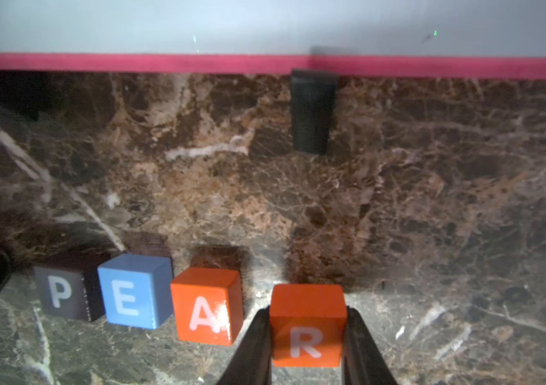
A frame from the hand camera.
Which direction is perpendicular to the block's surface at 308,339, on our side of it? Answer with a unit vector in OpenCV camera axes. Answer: x=-0.14, y=0.30, z=-0.94
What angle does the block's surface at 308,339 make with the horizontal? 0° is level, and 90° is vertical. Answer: 10°.
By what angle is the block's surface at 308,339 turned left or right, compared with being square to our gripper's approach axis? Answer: 0°.
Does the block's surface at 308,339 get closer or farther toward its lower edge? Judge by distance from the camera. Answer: Farther.
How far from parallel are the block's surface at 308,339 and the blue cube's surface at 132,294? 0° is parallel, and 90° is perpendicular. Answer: 9°.
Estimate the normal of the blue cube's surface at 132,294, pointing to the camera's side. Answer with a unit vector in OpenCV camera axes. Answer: x=-0.25, y=0.20, z=-0.95
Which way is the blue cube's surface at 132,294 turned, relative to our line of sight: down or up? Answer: Down.
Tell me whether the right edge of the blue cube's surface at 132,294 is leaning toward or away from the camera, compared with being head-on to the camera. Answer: Toward.
